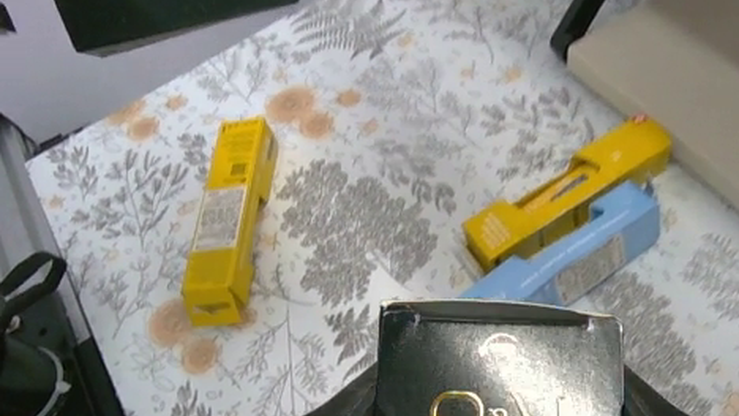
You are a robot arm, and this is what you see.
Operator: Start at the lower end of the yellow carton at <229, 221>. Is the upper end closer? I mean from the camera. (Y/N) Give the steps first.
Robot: Ends: upper <257, 117>; lower <202, 326>
Axis, lower to upper (right, down, forward): [0.11, -0.80, 0.59]
Result: N
